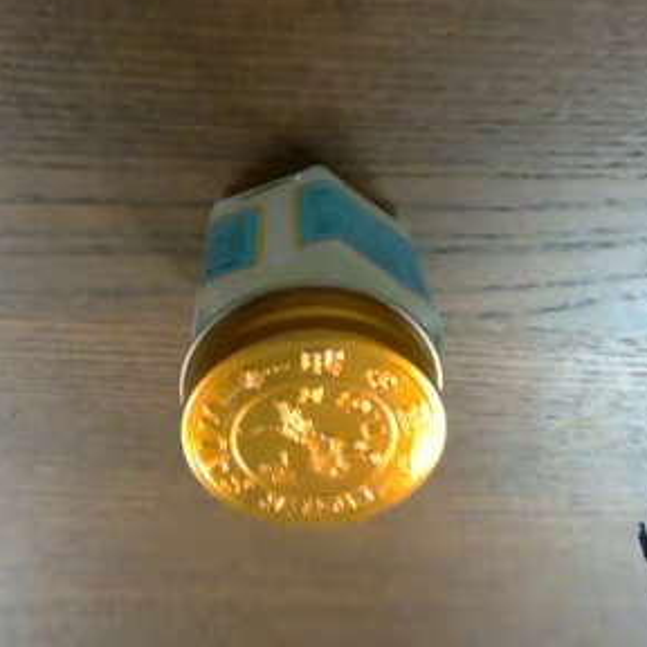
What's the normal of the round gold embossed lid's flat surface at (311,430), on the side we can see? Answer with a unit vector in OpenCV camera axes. x=0.04, y=0.56, z=-0.82
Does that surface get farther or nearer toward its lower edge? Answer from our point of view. farther
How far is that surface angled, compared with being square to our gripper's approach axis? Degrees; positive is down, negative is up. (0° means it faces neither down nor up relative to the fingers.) 2
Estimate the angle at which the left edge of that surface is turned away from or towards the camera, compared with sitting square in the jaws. 1 deg towards the camera
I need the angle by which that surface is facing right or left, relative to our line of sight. 2 deg right
